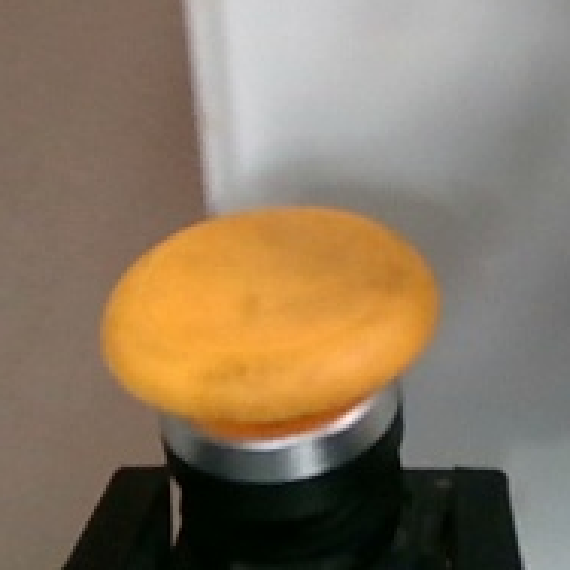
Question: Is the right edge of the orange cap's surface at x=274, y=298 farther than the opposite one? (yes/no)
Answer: no

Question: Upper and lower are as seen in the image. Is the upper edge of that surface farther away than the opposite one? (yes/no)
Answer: yes

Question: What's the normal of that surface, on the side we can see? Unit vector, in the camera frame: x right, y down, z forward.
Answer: [-0.09, -0.78, -0.62]

